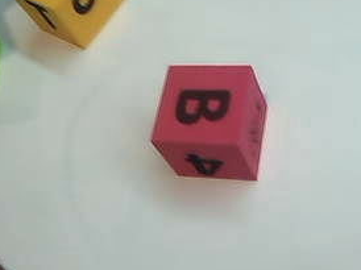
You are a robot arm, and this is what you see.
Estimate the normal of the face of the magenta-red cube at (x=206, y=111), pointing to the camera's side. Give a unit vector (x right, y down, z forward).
(-0.30, -0.45, -0.84)
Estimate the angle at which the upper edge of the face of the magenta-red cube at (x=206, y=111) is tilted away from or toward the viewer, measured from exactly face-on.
away by 30 degrees
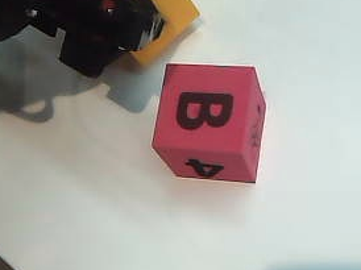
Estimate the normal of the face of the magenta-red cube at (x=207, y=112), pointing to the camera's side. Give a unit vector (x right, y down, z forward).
(-0.25, -0.38, -0.89)
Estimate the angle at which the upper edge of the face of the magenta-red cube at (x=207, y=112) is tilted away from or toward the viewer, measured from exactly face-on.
away by 25 degrees
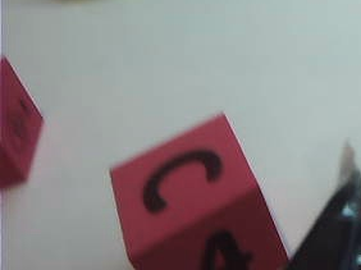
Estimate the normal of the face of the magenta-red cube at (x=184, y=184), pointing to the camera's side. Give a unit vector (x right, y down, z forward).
(-0.35, -0.68, -0.64)
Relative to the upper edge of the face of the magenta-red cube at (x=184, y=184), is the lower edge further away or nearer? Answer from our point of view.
nearer
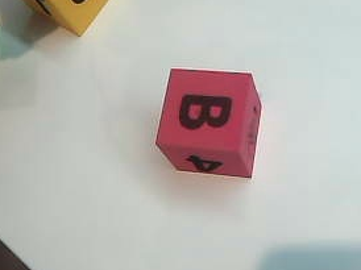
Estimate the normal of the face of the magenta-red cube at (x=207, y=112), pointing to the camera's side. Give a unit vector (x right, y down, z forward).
(-0.24, -0.36, -0.90)
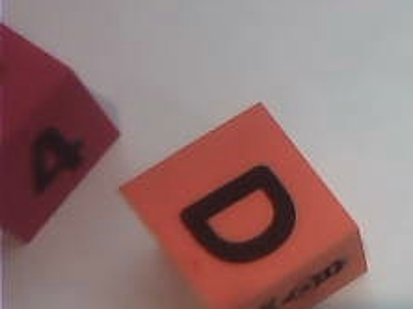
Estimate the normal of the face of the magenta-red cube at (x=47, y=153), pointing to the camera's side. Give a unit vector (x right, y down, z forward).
(0.79, 0.50, -0.35)
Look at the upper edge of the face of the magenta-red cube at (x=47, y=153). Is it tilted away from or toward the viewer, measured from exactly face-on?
toward
